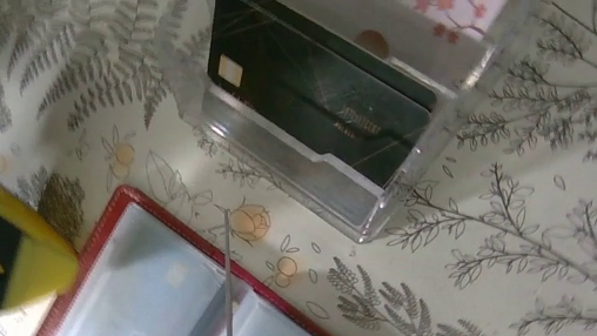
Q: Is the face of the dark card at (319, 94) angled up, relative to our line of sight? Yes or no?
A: no
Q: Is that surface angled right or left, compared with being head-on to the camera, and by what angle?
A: left by 33 degrees
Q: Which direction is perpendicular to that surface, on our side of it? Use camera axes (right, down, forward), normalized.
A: x=-0.55, y=0.43, z=-0.72
